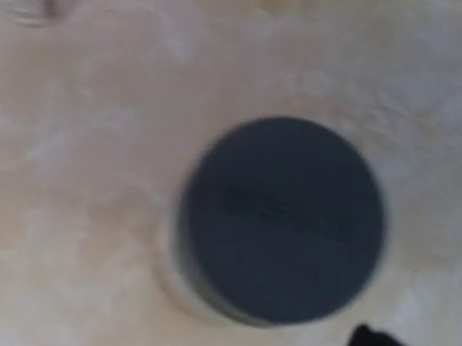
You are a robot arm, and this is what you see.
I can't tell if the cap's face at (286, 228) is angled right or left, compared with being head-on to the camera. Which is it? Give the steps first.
Normal (right, down, forward): (0.16, -0.18, -0.97)
Result: Right.
